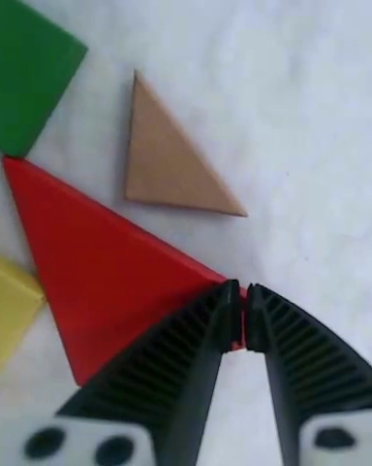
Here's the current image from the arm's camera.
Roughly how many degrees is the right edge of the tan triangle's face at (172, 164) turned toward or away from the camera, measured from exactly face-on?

6° toward

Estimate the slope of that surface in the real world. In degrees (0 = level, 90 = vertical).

1°

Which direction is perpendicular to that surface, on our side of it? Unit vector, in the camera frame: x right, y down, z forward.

(-0.07, 0.15, -0.99)

